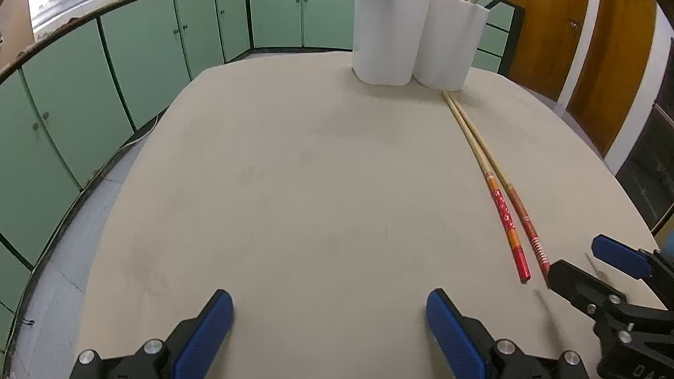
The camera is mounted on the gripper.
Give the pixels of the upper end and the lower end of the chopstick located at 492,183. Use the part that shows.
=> 442,90 and 525,282
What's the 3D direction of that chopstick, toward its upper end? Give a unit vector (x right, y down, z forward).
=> [0.07, -0.71, 0.70]
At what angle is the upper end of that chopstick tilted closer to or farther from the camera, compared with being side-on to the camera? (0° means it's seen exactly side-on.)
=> Farther from the camera by 48 degrees
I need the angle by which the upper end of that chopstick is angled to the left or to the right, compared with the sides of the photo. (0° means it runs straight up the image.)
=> To the left by 23 degrees
